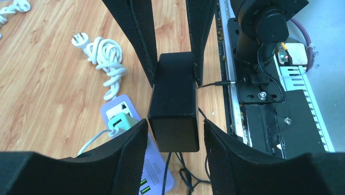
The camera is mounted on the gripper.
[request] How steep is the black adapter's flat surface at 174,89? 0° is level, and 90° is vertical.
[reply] 14 degrees.
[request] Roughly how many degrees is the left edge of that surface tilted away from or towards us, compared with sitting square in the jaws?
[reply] 7 degrees away.
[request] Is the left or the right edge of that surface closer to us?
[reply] Right.
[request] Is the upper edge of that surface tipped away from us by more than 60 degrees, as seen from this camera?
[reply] No.
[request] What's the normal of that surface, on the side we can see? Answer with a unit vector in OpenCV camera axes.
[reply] (-0.14, -0.66, -0.74)
